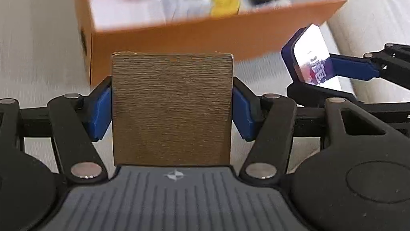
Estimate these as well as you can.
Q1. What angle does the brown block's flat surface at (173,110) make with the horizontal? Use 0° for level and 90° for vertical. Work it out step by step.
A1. Normal (right, down, forward): x=0.08, y=0.25, z=-0.97
Up: x=0.32, y=-0.25, z=-0.91
Result: 32 degrees

